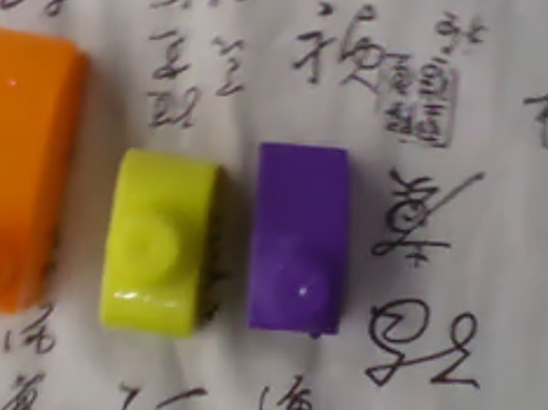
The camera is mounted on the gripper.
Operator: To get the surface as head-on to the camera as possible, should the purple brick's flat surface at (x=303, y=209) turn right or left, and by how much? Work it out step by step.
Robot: Normal (right, down, forward): x=0.00, y=-0.52, z=-0.85
Result: turn it 2° left
